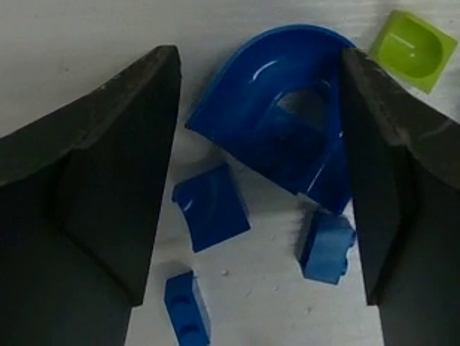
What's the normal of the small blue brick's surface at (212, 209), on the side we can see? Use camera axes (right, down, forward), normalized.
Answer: x=-0.21, y=0.14, z=-0.97
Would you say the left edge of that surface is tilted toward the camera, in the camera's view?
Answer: no
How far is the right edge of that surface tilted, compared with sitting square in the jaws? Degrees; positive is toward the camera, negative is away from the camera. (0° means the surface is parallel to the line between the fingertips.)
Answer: 6
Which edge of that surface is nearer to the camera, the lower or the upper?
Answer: the upper edge
